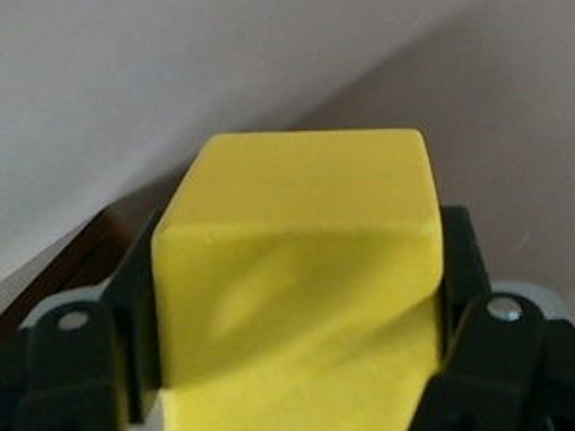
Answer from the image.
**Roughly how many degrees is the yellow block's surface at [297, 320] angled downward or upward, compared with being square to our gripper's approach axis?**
2 degrees down.

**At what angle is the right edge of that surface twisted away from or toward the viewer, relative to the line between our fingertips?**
2 degrees toward.

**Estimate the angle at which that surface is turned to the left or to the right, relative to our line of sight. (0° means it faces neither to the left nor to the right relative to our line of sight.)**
7 degrees left.

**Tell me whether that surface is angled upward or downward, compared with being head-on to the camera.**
Down.

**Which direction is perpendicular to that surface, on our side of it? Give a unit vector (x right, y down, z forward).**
(-0.12, 0.45, -0.89)

